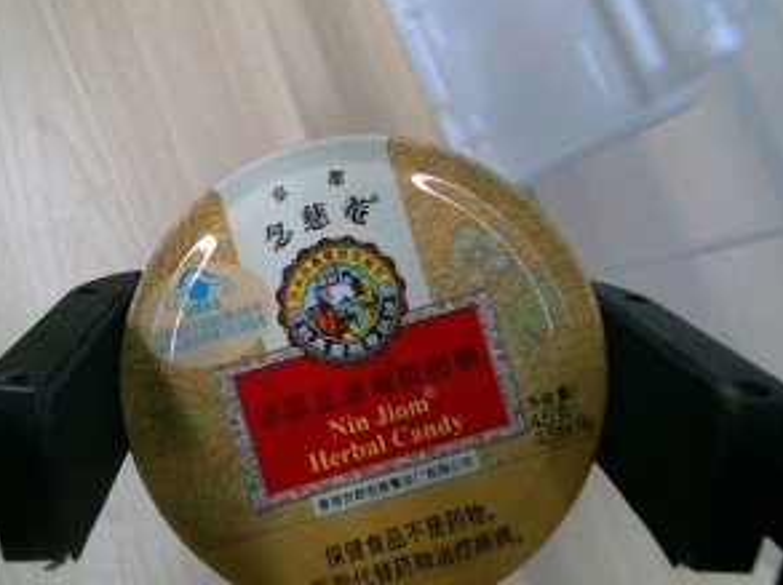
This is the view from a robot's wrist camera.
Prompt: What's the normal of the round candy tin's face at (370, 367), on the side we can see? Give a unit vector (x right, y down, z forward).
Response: [0.16, 0.05, -0.99]

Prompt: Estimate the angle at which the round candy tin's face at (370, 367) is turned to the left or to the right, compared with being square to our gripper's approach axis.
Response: 1 degree to the left.

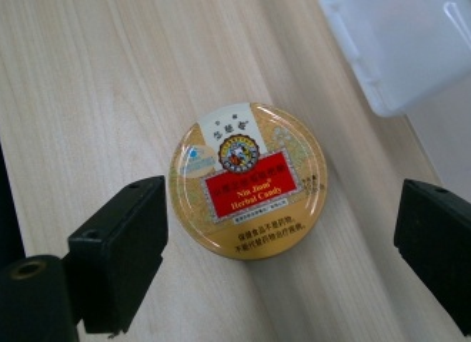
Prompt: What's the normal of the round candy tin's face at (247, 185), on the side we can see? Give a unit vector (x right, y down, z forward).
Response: [-0.08, -0.20, -0.98]

